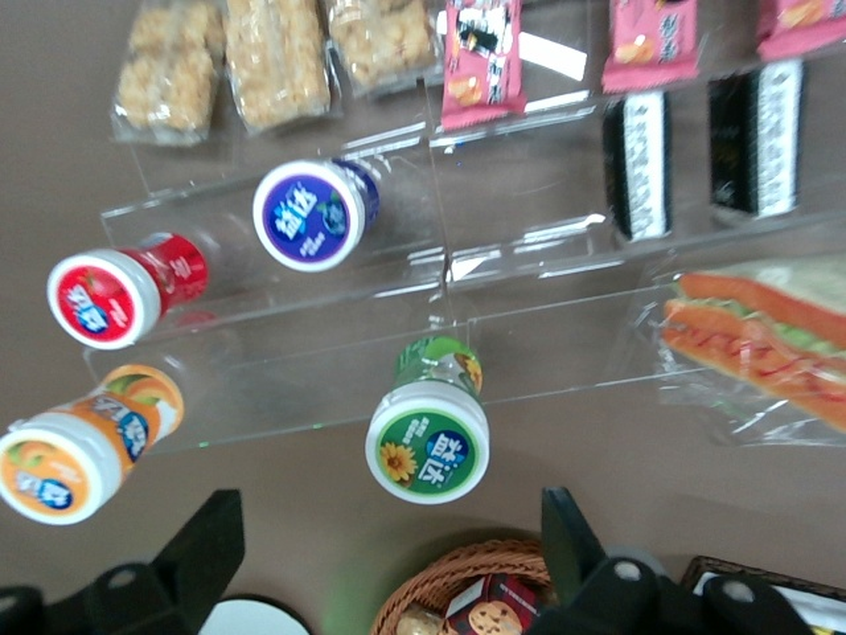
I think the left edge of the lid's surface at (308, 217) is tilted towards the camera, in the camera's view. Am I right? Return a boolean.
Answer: False
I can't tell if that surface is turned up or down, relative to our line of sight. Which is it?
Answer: Down.
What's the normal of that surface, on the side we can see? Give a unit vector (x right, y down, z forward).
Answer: (-0.09, 0.33, -0.94)
